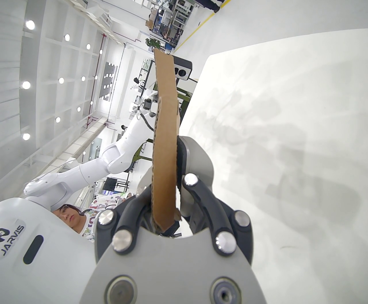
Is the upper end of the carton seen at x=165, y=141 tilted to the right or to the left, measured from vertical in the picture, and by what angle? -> To the right by 2 degrees
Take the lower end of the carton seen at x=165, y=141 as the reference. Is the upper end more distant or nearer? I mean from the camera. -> More distant
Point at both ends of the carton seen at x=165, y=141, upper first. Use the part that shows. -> x=169, y=50 and x=162, y=231
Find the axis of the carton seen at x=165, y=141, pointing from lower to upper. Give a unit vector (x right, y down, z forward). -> [0.00, -0.98, 0.19]
